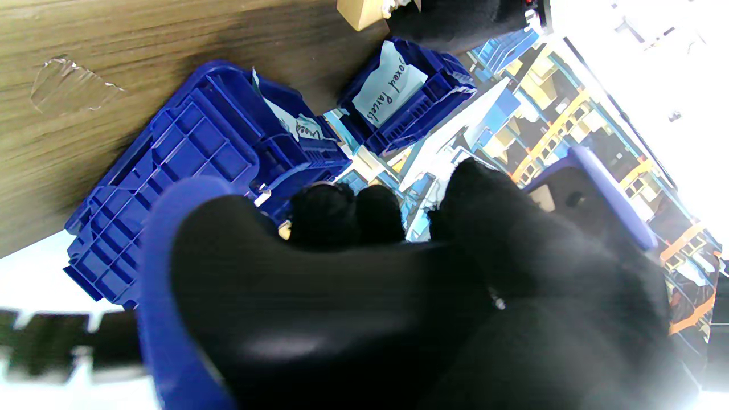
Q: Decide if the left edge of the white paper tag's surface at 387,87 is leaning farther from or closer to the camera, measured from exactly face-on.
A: Farther
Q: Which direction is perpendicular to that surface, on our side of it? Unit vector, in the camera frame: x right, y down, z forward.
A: x=-0.40, y=0.45, z=-0.80
